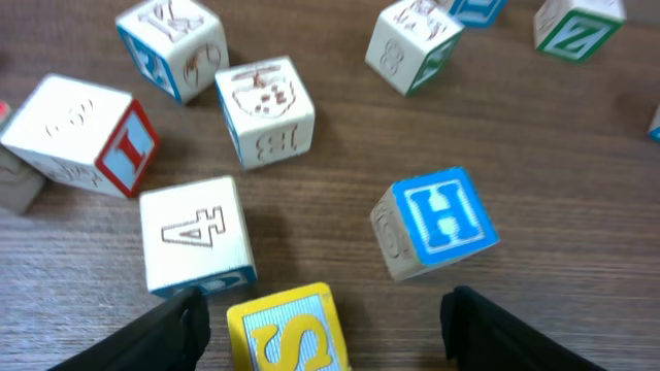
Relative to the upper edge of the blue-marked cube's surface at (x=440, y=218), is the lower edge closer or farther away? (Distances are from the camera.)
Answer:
Closer.
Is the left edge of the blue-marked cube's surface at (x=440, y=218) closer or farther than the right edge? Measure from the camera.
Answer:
Closer.
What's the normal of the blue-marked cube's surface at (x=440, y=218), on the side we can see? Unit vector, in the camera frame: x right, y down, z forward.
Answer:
(0.13, -0.41, -0.91)
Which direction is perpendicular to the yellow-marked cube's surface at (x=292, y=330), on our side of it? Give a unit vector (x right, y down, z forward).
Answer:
(0.09, -0.45, -0.89)
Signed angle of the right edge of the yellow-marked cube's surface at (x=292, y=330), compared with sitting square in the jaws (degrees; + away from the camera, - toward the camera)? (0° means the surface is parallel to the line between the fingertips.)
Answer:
5
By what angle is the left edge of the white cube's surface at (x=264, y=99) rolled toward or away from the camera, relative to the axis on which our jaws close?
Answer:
Toward the camera by 7°.
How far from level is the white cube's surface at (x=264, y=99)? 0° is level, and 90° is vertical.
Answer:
1°.
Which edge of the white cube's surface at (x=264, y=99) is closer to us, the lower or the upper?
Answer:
The lower edge.
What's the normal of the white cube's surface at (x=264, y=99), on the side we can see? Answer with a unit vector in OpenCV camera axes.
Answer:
(0.12, -0.41, -0.90)
